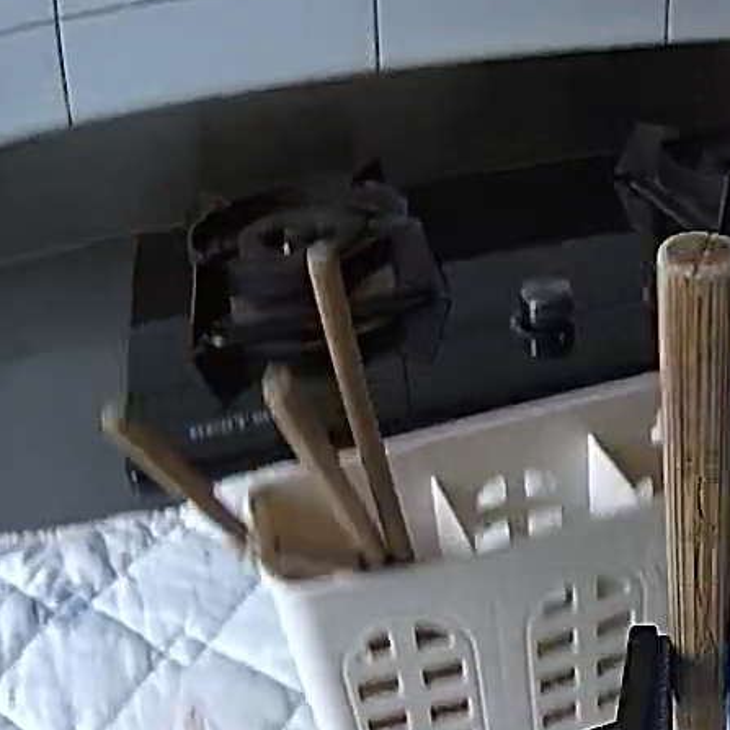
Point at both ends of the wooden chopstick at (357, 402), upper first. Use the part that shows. (317, 241) and (402, 562)
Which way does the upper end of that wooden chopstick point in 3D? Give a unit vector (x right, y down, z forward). (-0.20, -0.81, -0.55)
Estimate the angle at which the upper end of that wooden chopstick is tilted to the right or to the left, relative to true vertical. 5° left
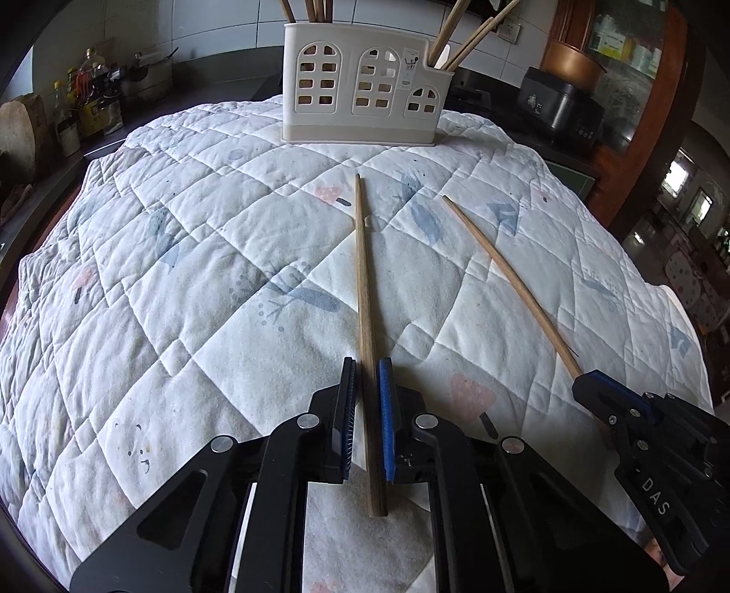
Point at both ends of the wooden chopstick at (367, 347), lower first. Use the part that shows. (378, 517) and (357, 174)
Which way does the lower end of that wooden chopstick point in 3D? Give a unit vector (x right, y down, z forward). (0.05, 0.79, -0.61)
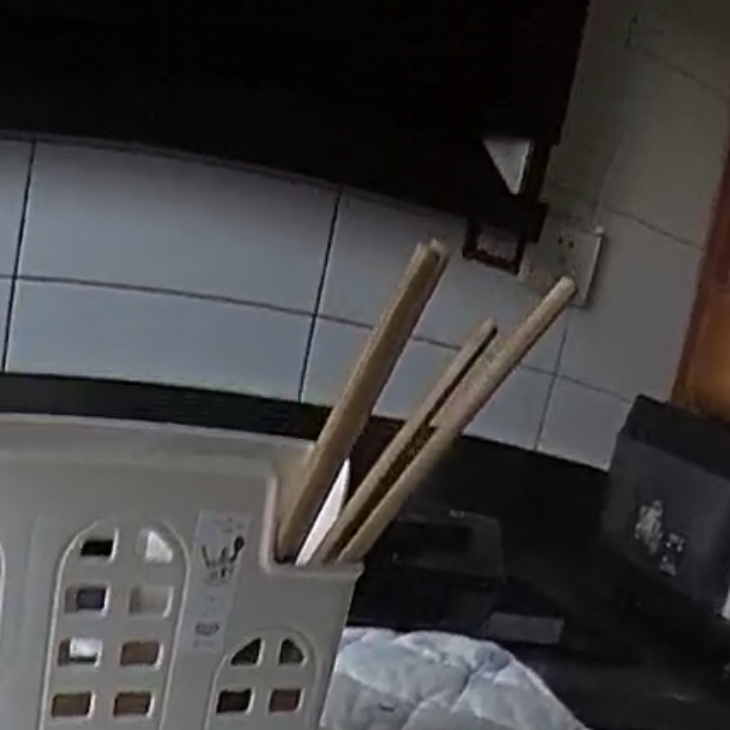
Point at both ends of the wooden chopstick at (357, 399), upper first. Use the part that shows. (440, 243) and (274, 559)
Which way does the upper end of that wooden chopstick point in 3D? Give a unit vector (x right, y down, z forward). (0.40, -0.80, -0.44)
